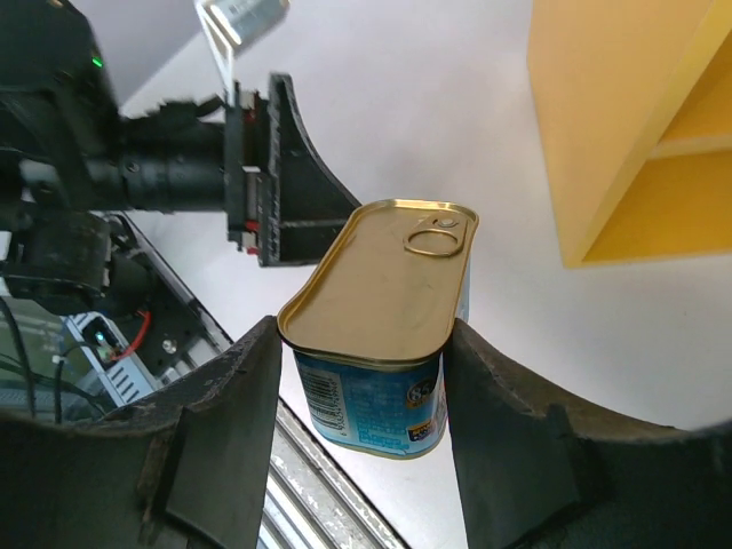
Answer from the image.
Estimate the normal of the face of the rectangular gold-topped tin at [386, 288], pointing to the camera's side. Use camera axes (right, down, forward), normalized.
[-0.08, -0.80, -0.59]

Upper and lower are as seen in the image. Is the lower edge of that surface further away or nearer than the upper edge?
Nearer

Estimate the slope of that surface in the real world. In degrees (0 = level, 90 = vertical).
35 degrees

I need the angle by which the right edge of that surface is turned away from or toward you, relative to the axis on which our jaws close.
5 degrees toward me

